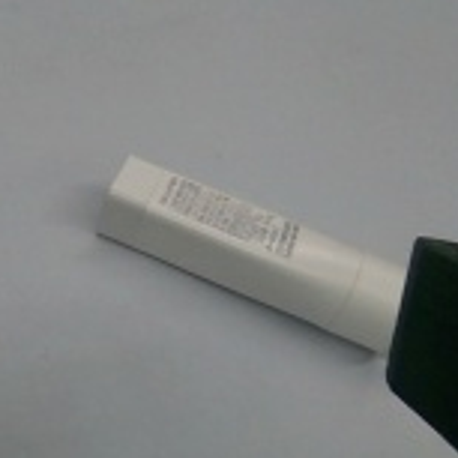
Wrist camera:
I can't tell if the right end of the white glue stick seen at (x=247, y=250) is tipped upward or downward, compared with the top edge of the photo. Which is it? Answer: downward
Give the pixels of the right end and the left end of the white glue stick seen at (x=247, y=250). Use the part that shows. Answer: (x=401, y=323) and (x=111, y=187)
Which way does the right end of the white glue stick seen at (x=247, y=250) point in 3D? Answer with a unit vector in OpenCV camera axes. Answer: (0.90, 0.44, -0.01)
